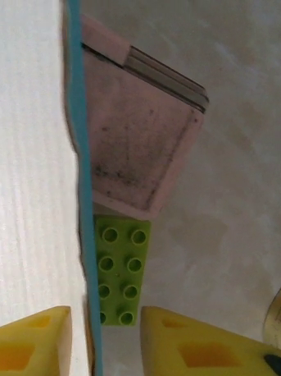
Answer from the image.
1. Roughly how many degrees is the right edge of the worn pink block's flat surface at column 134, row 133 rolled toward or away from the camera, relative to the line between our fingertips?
12° away
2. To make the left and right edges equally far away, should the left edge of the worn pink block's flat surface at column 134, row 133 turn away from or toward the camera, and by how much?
Turn it 17° away from the camera
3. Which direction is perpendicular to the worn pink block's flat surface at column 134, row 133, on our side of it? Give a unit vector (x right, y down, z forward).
[0.31, 0.18, -0.93]
